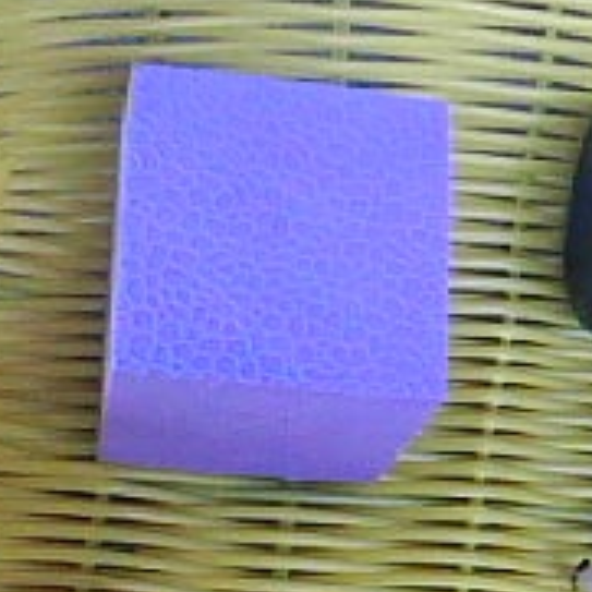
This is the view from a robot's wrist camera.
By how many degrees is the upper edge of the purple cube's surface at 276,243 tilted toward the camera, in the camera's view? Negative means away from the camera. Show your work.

Normal (right, down, forward): x=0.14, y=-0.40, z=-0.91
Result: -26

